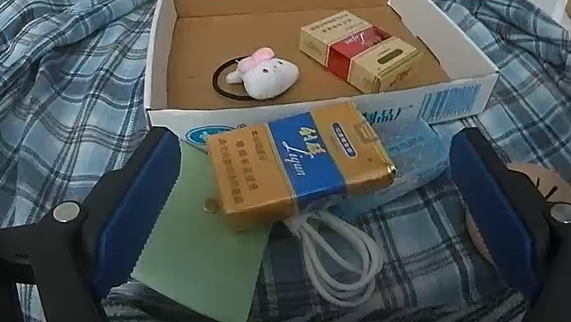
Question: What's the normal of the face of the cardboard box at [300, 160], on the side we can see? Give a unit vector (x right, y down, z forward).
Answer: (-0.04, -0.61, -0.79)

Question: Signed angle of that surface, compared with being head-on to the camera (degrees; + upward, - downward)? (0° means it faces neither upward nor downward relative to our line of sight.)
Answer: 38

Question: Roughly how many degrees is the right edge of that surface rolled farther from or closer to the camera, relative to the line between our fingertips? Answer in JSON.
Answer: {"direction": "none", "degrees": 0}

